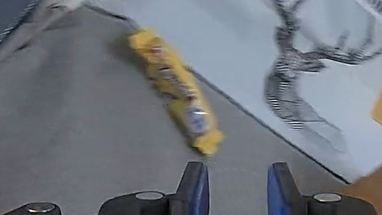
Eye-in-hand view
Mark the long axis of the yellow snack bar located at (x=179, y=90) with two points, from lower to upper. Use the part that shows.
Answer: (x=216, y=151) and (x=142, y=28)
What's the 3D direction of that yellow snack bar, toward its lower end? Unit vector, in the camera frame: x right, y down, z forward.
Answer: [0.52, 0.85, 0.07]
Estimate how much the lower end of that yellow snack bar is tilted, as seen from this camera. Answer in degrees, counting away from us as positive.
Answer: 2
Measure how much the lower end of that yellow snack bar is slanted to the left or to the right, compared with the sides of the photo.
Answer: right by 31°
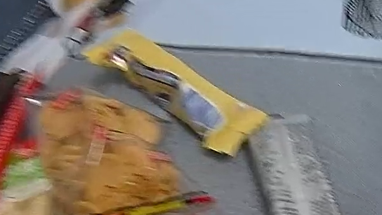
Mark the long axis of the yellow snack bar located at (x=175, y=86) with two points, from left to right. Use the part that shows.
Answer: (x=101, y=27) and (x=250, y=144)
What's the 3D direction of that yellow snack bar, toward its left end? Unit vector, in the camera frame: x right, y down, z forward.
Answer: [-0.72, -0.56, 0.41]
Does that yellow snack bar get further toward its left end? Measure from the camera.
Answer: yes
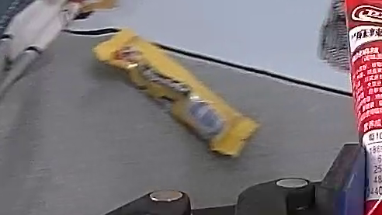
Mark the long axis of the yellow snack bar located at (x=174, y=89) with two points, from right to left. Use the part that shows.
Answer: (x=244, y=145) and (x=107, y=30)
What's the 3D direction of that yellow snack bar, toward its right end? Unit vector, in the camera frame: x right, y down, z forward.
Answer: [0.77, 0.61, -0.19]
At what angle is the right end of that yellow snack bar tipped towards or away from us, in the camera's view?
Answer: towards by 14°
